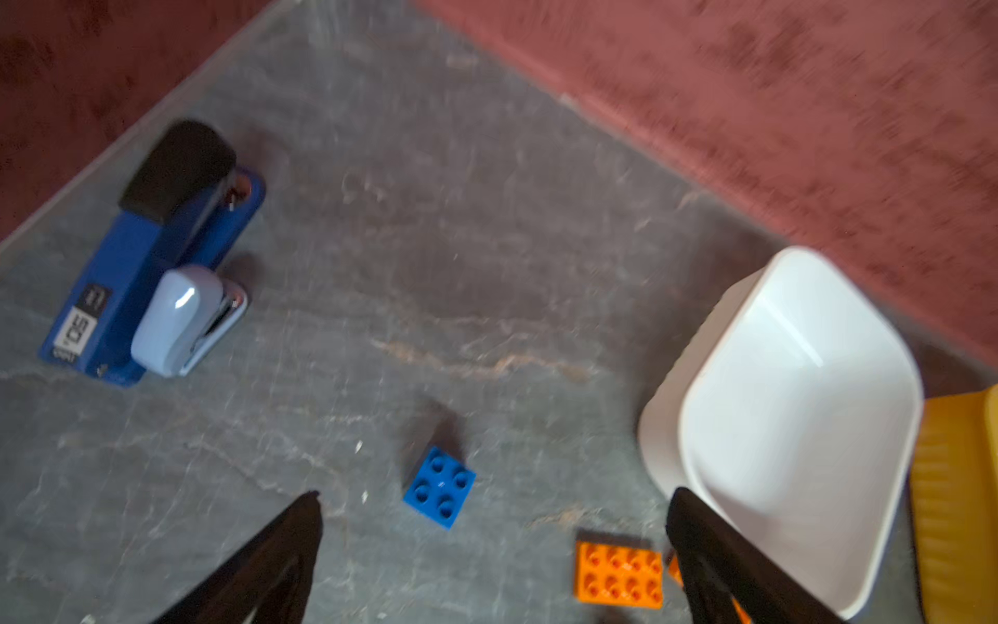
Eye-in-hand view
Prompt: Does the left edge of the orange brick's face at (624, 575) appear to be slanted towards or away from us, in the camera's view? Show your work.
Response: Normal (right, down, forward): x=0.26, y=-0.33, z=-0.91
Result: Towards us

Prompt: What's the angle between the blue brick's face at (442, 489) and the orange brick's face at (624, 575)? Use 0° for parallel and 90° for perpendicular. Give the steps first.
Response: Normal (right, down, forward): x=0.24, y=-0.24, z=-0.94
Other normal: x=0.26, y=-0.33, z=-0.91
Result: 6°

